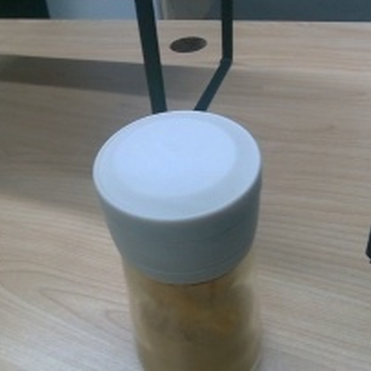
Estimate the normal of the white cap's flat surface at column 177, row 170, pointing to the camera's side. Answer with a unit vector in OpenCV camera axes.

x=-0.06, y=-0.67, z=-0.74

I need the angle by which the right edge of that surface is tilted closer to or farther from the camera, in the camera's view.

6 degrees closer to the camera.

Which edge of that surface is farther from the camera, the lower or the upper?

The upper edge.

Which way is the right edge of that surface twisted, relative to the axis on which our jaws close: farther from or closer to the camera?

Closer to the camera.

